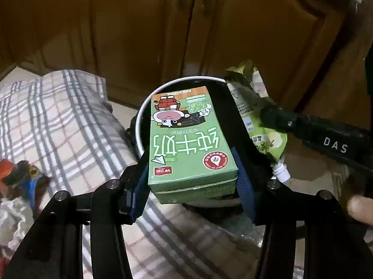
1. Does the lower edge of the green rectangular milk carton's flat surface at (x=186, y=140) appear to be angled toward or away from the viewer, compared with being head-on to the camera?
Toward
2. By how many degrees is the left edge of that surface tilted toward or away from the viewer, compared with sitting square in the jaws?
6 degrees away
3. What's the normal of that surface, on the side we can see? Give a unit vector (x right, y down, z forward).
[-0.11, -0.65, -0.75]
